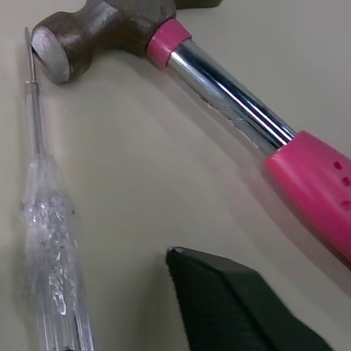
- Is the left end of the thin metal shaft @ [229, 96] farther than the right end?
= Yes
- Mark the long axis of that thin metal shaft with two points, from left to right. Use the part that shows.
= [175, 49] and [284, 145]
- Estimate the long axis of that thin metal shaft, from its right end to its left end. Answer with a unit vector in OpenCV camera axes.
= (-0.69, -0.71, 0.14)
